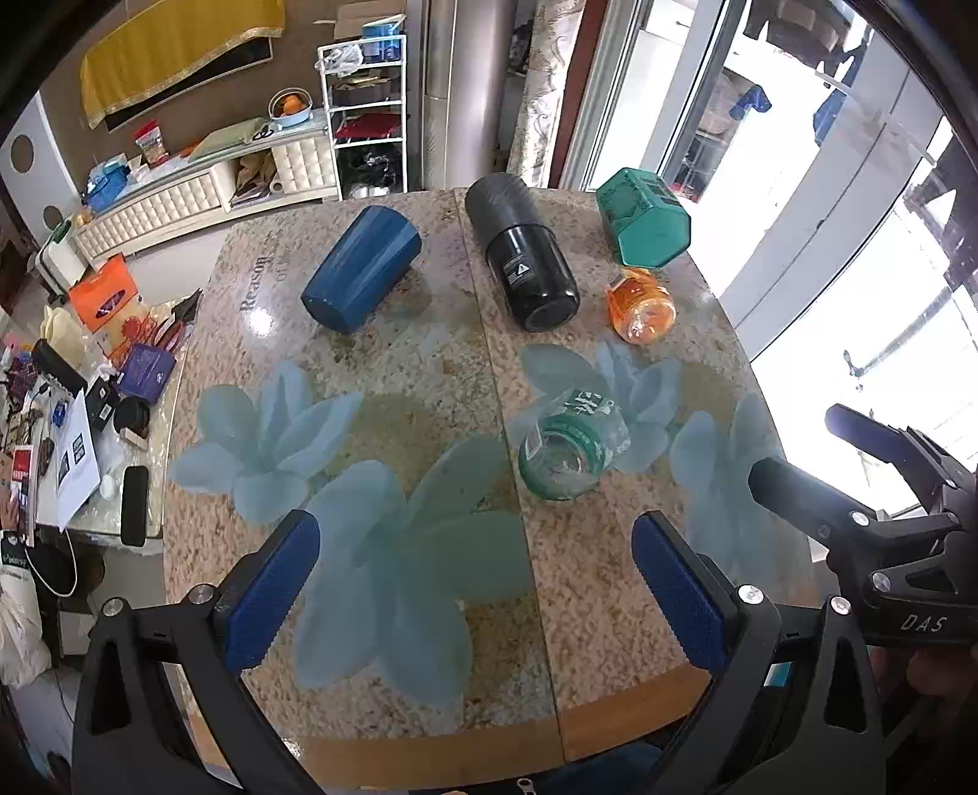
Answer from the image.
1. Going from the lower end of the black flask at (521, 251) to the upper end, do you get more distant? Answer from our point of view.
Yes
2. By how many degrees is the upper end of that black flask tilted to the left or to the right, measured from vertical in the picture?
Left by 23°
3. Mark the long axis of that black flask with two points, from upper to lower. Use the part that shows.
(487, 175) and (551, 329)
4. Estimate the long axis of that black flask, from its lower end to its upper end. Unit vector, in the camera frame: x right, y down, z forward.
[-0.25, -0.92, 0.29]
